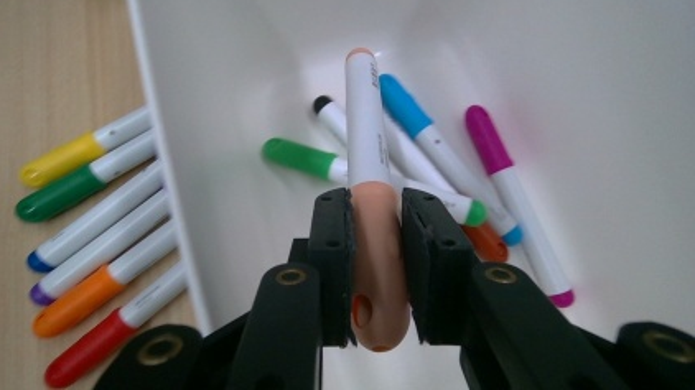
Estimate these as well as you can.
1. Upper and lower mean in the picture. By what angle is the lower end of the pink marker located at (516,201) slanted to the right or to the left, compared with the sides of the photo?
Right by 26 deg
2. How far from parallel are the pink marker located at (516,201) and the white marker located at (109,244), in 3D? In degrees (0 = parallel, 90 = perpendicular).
72 deg
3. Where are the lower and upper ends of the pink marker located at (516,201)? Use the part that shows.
(566,306) and (470,107)
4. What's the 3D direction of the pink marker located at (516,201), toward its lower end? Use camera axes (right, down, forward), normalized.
x=0.38, y=0.92, z=-0.13
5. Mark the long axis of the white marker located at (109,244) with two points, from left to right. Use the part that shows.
(33,300) and (171,198)
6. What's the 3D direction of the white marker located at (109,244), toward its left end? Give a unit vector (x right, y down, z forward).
x=-0.76, y=0.62, z=-0.20
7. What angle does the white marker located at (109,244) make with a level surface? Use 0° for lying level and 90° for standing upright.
1 deg
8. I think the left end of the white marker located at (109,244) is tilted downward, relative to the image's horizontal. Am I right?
Yes
